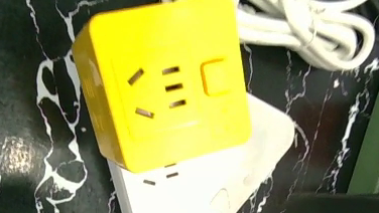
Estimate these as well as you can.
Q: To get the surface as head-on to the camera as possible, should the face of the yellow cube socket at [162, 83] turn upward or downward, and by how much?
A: turn it down by 4 deg
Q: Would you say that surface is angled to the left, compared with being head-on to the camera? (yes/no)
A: no
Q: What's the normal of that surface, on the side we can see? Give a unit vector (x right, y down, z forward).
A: (0.38, -0.02, -0.92)
